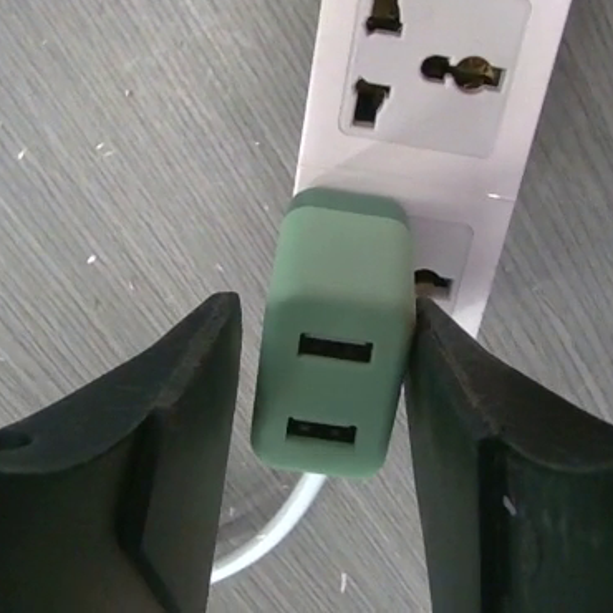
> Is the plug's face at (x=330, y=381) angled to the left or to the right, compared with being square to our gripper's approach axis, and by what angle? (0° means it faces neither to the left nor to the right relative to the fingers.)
4° to the left
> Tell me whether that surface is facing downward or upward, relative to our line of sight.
downward
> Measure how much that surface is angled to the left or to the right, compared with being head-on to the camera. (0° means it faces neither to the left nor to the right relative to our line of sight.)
3° to the left
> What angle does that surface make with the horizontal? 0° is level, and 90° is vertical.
6°
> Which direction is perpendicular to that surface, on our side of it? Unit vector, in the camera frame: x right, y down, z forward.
[-0.08, 0.42, -0.90]
